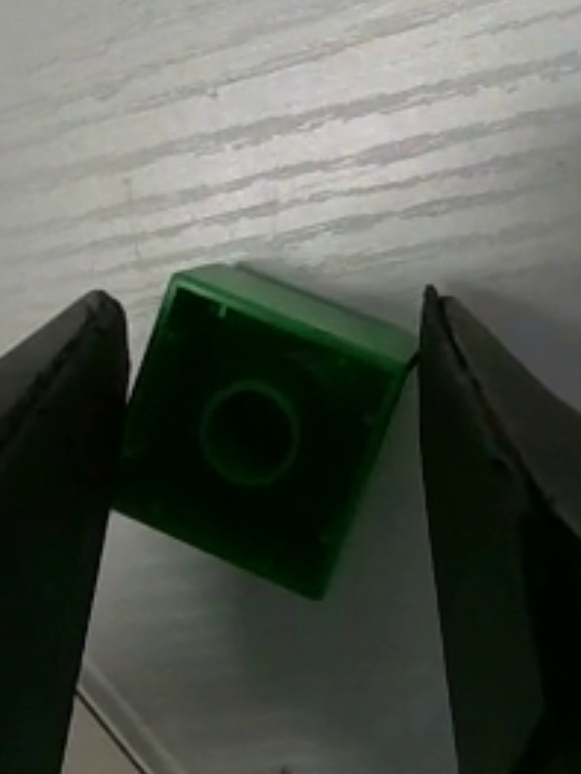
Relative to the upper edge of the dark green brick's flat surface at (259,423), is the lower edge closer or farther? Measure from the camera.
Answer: Farther.
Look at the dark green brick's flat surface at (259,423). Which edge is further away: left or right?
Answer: Left.
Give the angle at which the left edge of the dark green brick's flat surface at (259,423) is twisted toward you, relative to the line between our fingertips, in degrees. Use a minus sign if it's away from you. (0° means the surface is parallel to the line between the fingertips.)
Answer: -6
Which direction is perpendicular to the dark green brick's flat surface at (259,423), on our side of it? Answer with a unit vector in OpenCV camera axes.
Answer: (-0.13, 0.11, -0.98)
